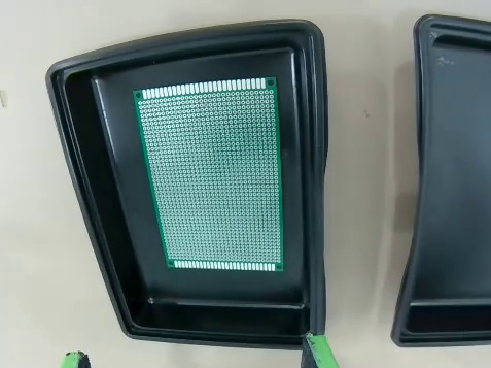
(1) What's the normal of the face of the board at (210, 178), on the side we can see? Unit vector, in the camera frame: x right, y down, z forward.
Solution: [-0.14, 0.37, -0.92]
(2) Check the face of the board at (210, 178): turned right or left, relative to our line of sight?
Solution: Left.
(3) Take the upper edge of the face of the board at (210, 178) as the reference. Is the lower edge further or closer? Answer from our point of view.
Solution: Further.
